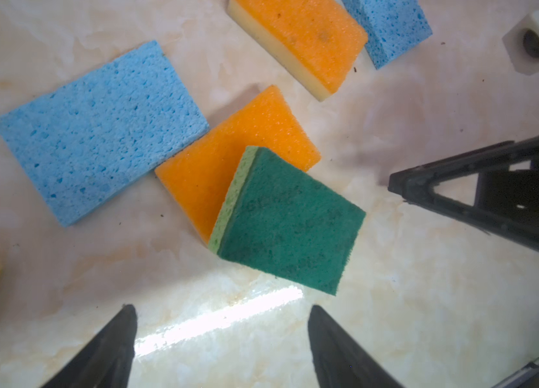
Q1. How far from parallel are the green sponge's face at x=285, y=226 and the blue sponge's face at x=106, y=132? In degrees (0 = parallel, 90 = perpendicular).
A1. 15°

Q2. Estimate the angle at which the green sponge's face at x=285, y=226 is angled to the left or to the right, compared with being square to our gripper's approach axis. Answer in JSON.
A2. {"direction": "right", "degrees": 22}

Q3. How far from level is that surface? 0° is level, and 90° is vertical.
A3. 15°

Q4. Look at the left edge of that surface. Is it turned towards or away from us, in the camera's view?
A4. towards

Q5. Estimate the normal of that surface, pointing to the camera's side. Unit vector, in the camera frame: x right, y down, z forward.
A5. (0.57, 0.12, -0.82)

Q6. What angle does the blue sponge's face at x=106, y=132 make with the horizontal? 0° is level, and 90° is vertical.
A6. 0°

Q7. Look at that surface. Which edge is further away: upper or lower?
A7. the upper edge

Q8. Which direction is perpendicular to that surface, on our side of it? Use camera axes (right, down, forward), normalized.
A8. (0.43, -0.09, -0.90)

